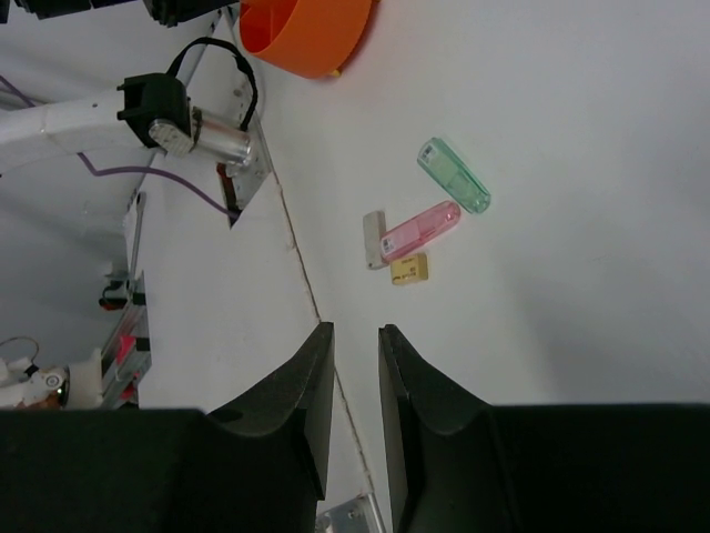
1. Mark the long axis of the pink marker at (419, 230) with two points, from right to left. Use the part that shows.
(460, 208) and (380, 252)
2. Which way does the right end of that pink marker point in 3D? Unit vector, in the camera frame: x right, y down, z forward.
[0.70, -0.39, -0.60]
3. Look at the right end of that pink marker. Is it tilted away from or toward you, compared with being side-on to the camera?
toward
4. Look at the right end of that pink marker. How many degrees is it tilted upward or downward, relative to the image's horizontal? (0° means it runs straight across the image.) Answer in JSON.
{"direction": "up", "degrees": 29}
